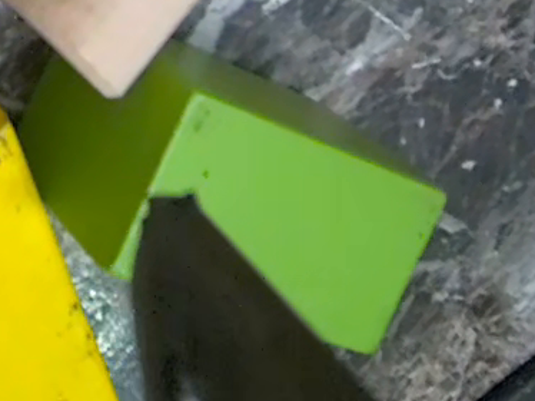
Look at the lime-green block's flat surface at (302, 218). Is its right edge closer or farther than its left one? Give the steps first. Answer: Normal (right, down, forward): (0.63, 0.51, -0.59)
Result: Farther.
